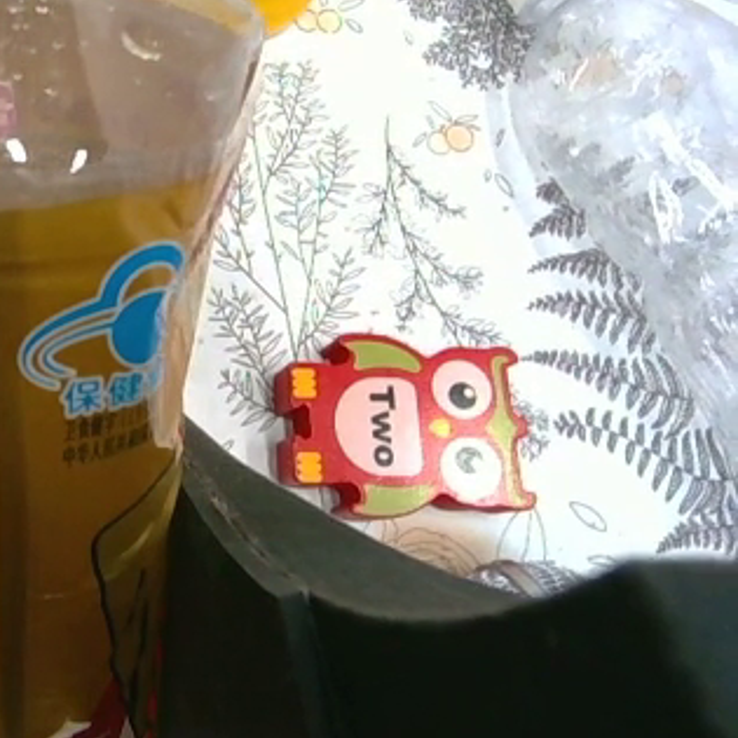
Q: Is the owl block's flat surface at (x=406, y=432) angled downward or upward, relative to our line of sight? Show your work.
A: Normal (right, down, forward): x=0.34, y=-0.21, z=-0.91
Result: Up.
